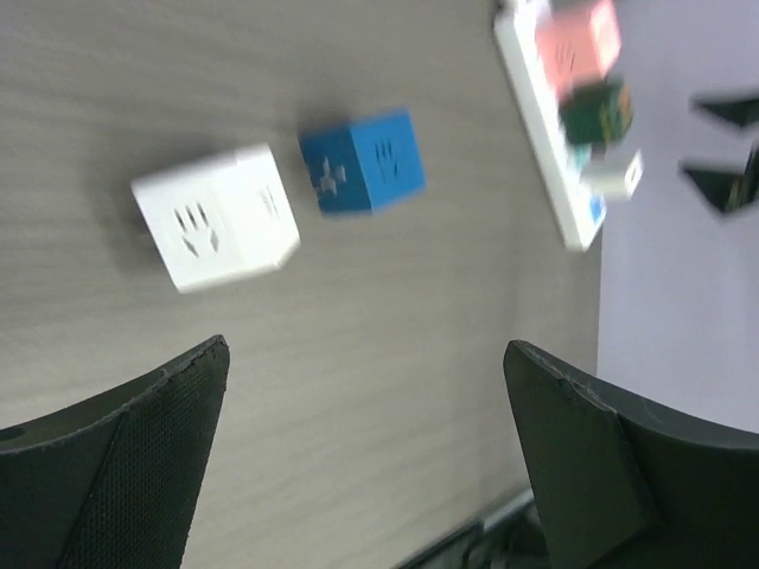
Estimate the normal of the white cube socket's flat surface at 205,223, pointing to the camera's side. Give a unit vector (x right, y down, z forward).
(-0.05, 0.27, -0.96)

